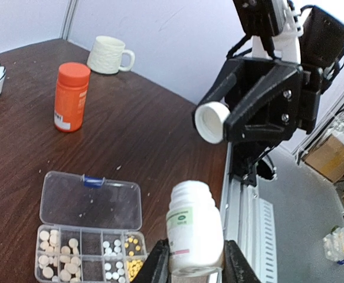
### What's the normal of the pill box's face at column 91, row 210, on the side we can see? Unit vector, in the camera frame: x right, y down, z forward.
[0.36, -0.73, -0.58]

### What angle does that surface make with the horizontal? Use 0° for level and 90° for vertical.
1 degree.

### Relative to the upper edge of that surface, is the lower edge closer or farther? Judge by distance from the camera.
Closer.

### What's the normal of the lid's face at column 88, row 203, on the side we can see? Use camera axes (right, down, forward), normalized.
[0.37, -0.72, -0.59]

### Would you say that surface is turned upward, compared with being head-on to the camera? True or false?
True.

